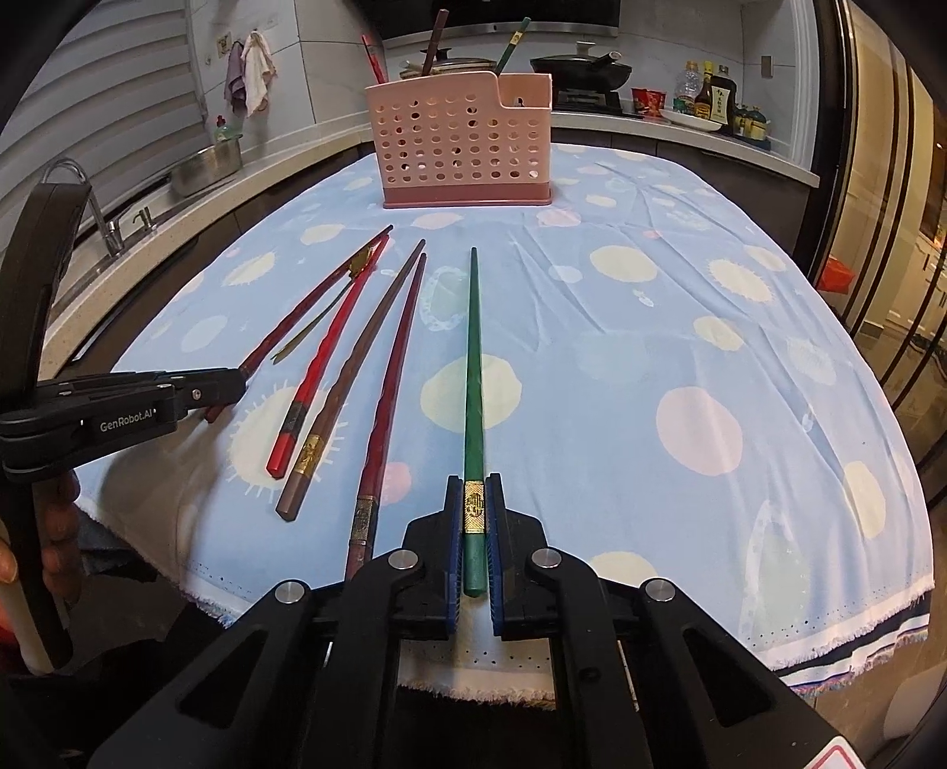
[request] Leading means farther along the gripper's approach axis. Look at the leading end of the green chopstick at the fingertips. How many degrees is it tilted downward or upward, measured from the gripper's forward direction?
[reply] 31 degrees up
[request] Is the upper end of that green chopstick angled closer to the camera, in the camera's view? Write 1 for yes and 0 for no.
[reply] 0
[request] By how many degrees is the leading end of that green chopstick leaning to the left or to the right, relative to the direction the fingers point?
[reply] 0 degrees
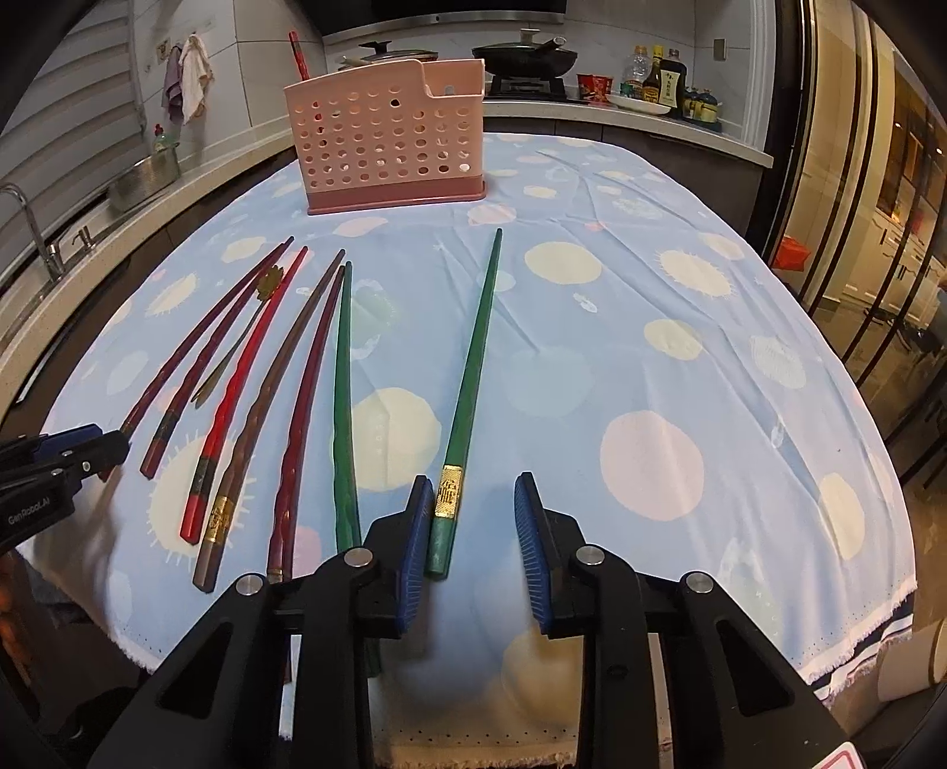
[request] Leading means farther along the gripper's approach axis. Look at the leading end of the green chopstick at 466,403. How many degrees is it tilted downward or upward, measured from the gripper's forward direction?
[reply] 35 degrees up
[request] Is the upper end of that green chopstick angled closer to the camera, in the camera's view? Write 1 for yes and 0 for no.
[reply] 0
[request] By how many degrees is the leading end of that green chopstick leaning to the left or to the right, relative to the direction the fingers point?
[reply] 9 degrees right
